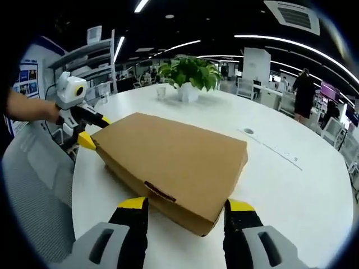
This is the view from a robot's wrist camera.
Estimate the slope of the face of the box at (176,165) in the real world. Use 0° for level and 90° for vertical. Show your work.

Normal (right, down, forward): [-0.04, -0.88, -0.48]
Up: [-0.03, -0.86, -0.51]
Result: 2 degrees

